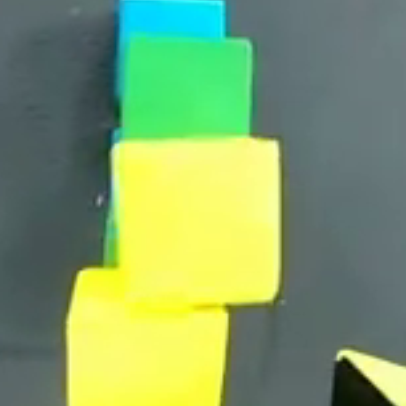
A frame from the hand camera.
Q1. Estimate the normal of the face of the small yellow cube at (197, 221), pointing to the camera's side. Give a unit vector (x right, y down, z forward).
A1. x=0.11, y=0.12, z=-0.99

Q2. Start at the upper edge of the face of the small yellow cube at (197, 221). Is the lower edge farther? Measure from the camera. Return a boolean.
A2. True

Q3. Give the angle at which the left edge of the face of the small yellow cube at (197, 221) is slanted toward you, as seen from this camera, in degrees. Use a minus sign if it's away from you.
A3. 6

